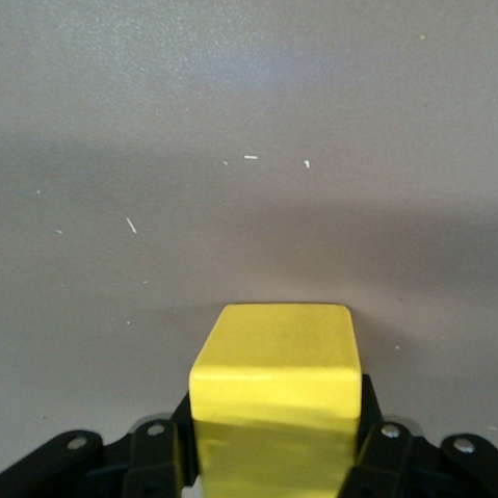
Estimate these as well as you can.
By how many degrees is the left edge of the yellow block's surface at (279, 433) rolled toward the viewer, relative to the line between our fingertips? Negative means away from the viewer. -1
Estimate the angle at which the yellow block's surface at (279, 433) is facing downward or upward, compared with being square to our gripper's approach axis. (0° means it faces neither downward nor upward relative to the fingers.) 6 degrees down
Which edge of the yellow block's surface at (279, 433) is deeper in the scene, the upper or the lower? Lower
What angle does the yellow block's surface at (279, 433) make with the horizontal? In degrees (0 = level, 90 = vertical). 5 degrees
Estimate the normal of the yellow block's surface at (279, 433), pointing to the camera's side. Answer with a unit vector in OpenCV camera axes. (-0.16, 0.21, -0.96)
